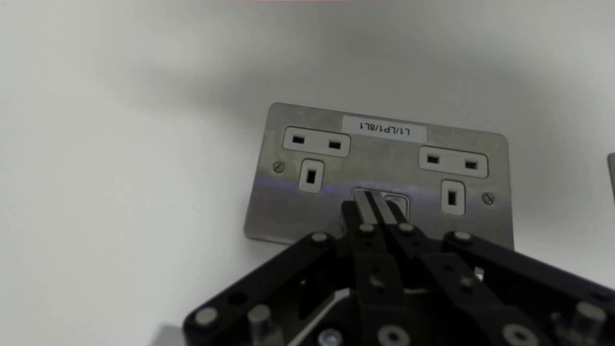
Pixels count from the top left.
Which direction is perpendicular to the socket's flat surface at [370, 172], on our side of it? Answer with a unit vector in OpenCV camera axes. x=0.01, y=-0.35, z=-0.94
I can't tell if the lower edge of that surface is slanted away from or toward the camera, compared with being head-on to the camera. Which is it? toward
